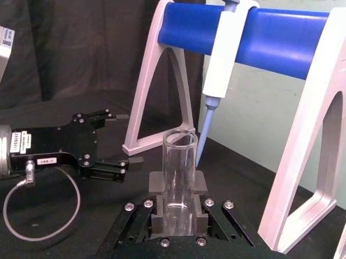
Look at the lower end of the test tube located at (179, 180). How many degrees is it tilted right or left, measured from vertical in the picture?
left by 3°
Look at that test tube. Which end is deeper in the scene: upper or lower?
lower
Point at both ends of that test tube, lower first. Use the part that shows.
(177, 236) and (182, 130)
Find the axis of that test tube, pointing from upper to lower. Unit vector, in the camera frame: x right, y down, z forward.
(-0.04, 0.94, 0.34)
